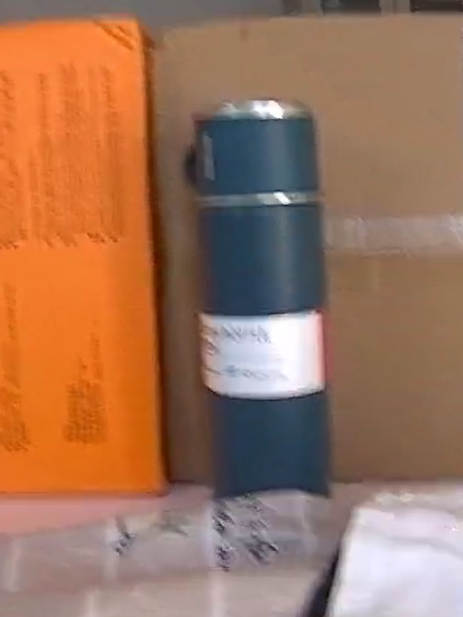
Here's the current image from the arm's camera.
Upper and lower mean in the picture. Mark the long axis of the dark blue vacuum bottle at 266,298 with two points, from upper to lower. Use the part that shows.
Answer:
257,100 and 272,496
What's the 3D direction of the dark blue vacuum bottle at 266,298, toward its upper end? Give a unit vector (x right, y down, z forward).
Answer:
[-0.04, -0.99, -0.13]
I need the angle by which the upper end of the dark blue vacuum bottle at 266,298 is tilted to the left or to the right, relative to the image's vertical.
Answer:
to the left by 2°
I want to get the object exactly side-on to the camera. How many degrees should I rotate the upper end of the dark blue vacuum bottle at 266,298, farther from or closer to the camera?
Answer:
turn it farther from the camera by 7°
